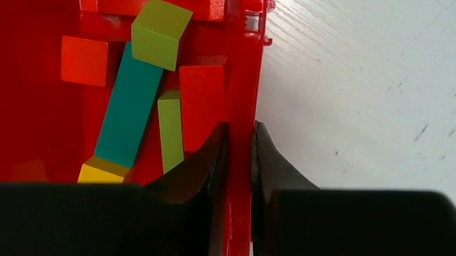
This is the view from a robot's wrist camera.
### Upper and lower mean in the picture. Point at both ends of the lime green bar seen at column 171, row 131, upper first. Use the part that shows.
column 168, row 91 and column 174, row 172

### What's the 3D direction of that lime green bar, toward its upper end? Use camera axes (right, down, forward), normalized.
(-0.02, -0.93, -0.38)

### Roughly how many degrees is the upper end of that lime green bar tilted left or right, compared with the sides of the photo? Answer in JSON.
{"direction": "left", "degrees": 4}

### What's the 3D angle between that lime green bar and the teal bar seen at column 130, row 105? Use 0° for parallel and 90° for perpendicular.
21 degrees.

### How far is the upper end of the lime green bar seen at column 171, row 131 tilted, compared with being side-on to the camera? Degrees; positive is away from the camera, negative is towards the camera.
-22

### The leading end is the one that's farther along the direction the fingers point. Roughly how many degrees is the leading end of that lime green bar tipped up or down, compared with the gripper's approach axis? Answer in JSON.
{"direction": "up", "degrees": 55}

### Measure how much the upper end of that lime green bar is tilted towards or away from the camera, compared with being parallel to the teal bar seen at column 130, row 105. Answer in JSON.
{"direction": "none", "degrees": 0}

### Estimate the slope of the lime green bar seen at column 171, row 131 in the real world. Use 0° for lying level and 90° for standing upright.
4 degrees.

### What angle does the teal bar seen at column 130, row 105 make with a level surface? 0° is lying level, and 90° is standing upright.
1 degree.

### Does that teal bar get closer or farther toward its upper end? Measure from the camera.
Closer.

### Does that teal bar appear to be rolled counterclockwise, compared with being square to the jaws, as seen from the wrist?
Nope.

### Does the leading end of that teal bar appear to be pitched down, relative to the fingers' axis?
Nope.

